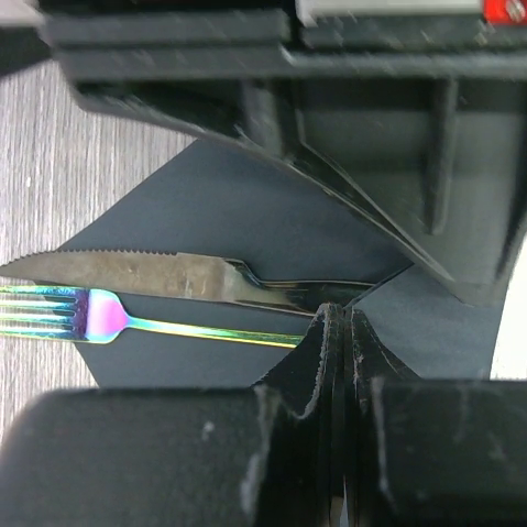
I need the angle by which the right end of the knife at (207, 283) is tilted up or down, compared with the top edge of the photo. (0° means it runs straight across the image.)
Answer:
7 degrees down
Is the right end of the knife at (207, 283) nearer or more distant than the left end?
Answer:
Nearer
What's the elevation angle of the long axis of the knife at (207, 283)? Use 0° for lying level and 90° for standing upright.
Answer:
1 degree
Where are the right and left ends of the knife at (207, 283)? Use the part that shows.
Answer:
(369, 303) and (2, 257)
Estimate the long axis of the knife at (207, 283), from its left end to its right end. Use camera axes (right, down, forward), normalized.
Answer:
(0.94, 0.11, -0.33)
